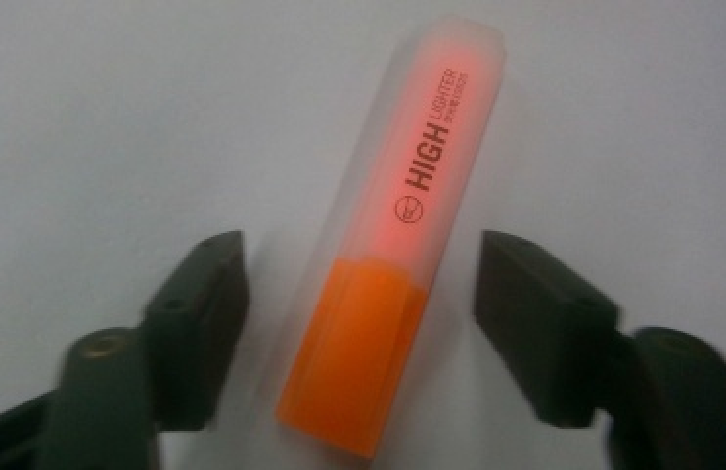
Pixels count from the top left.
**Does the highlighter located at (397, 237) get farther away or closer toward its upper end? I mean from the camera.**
Farther away

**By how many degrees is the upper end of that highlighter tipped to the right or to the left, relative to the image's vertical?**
21 degrees to the right

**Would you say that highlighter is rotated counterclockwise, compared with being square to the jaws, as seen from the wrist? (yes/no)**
No

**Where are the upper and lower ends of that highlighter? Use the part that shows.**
(477, 22) and (320, 439)

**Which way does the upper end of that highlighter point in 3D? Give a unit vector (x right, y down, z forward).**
[0.35, -0.91, 0.23]

